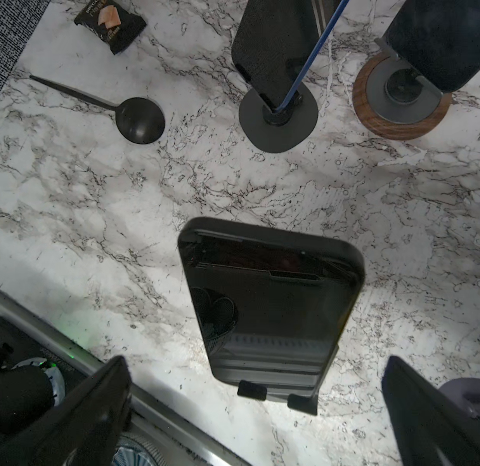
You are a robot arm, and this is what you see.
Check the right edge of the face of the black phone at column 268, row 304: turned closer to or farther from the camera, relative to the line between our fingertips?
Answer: closer
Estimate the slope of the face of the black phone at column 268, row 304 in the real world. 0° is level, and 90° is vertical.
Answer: 51°
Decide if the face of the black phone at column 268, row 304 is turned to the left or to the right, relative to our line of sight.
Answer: left
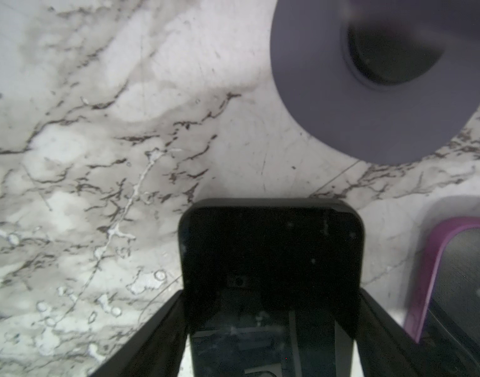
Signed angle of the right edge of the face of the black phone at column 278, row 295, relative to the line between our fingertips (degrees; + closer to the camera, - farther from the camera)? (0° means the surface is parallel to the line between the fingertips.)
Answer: 1
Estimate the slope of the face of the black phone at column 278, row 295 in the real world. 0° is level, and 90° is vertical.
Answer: 2°
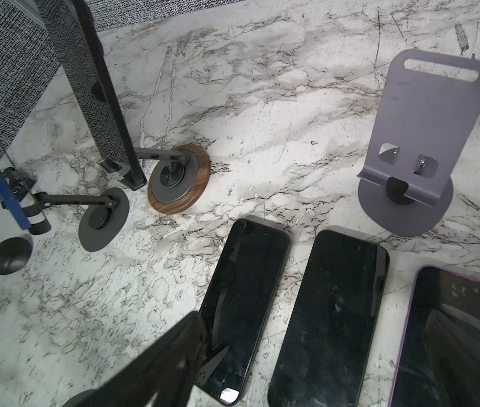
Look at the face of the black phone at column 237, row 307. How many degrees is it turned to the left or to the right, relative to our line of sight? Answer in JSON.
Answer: {"direction": "left", "degrees": 32}
